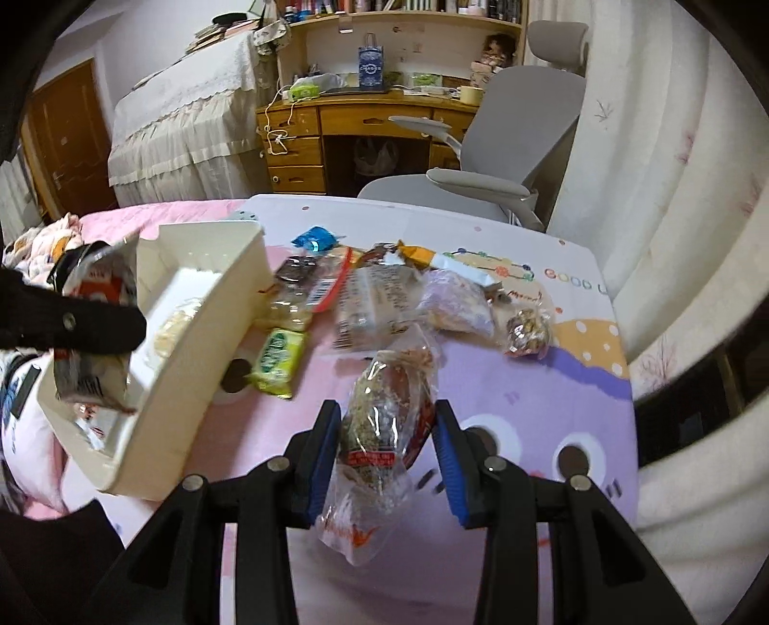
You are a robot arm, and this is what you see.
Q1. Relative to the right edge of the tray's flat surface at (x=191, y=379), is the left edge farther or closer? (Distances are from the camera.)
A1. closer

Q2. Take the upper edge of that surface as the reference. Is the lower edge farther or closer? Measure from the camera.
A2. farther

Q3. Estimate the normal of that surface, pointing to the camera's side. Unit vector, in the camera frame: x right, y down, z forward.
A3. x=0.97, y=0.21, z=-0.11

